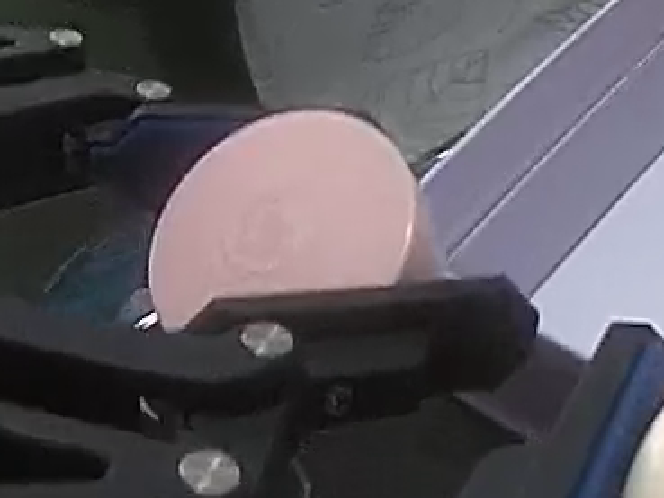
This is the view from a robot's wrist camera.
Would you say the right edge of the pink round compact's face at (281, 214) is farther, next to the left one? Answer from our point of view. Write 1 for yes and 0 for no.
0

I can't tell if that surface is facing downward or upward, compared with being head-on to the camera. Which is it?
Up.

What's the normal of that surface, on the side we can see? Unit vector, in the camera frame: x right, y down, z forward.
(-0.39, -0.52, -0.76)

